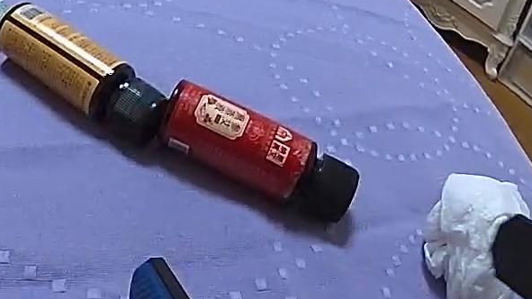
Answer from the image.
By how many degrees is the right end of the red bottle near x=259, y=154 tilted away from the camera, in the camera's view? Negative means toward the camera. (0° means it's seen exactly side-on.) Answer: 2
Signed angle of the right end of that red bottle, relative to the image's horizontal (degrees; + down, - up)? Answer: 28
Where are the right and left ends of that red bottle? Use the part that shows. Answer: x=350, y=204 and x=166, y=106
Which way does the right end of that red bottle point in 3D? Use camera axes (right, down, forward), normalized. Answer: [0.90, 0.44, 0.04]
